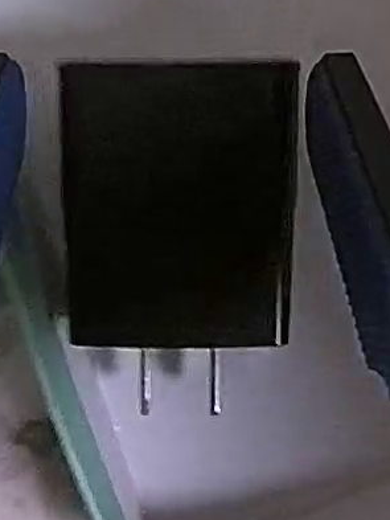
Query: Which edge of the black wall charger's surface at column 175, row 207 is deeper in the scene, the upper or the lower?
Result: the lower edge
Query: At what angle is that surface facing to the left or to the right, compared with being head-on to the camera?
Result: to the right by 2 deg
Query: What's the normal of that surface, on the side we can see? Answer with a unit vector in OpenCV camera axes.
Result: (0.07, 0.24, -0.97)
